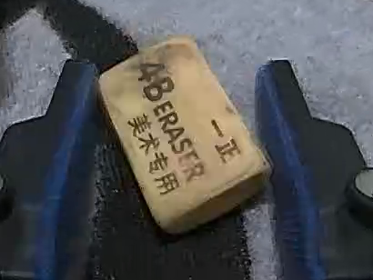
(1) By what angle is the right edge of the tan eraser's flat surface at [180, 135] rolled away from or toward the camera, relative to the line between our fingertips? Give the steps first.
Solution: Normal (right, down, forward): (-0.14, -0.35, -0.93)
Line between the fingertips: (1.00, 0.00, 0.03)
Result: toward the camera by 10°
